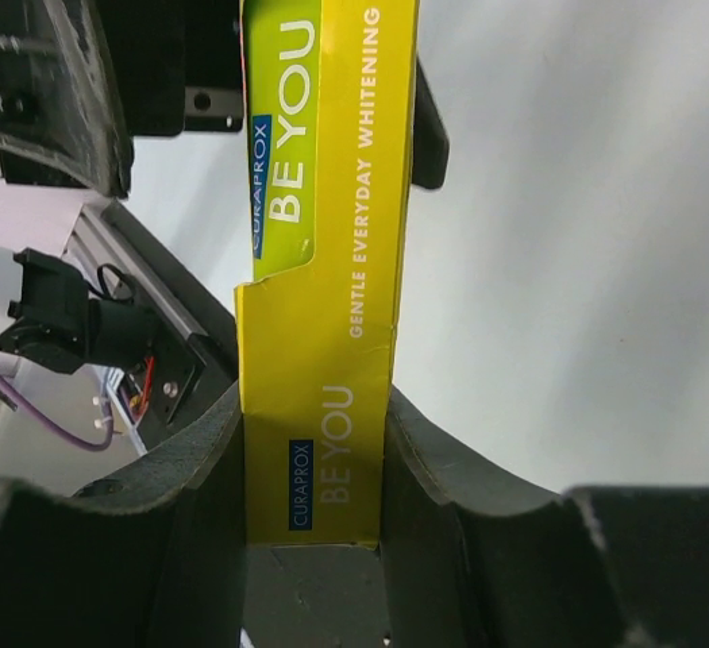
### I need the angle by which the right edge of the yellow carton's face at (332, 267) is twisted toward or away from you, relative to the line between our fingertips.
1° toward me

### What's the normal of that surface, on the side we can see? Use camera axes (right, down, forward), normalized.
[0.04, 0.24, -0.97]

